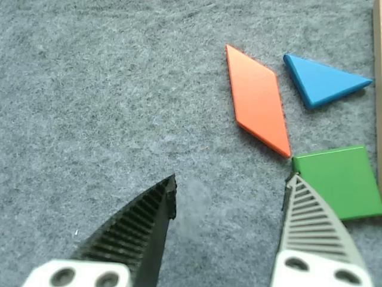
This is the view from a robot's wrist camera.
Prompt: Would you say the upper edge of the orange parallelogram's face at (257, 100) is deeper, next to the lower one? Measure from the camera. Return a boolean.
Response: true

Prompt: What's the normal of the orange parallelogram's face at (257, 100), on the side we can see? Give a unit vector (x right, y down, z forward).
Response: x=-0.17, y=-0.20, z=-0.96

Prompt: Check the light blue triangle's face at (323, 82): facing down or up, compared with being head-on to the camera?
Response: up

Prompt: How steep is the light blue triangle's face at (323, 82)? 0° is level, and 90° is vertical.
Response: 1°

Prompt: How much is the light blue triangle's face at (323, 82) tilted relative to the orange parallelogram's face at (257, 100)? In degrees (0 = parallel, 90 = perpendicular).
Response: 1°

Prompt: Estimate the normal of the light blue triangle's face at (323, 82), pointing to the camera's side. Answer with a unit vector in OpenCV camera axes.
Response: x=-0.18, y=-0.19, z=-0.97

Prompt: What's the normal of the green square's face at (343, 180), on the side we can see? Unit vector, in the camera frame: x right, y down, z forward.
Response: x=-0.18, y=-0.20, z=-0.96

